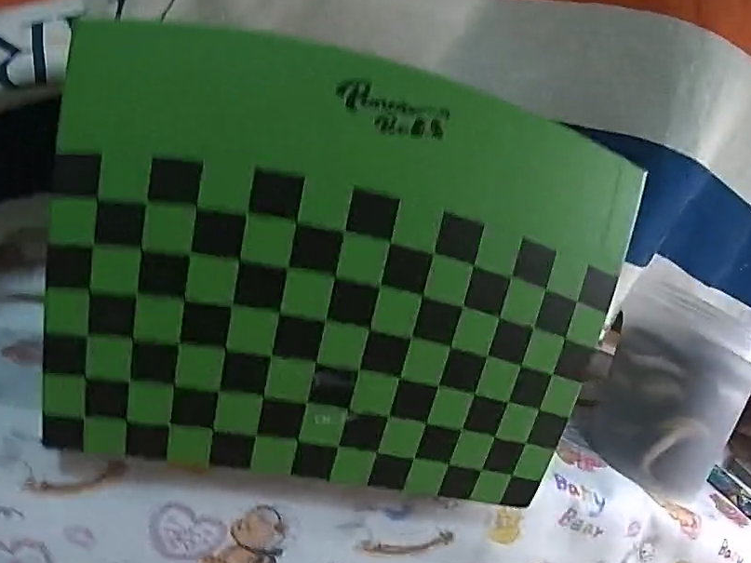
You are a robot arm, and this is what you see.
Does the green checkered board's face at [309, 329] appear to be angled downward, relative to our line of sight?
yes
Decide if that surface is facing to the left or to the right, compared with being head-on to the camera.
right
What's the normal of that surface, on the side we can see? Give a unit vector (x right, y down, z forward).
x=0.25, y=0.21, z=-0.94
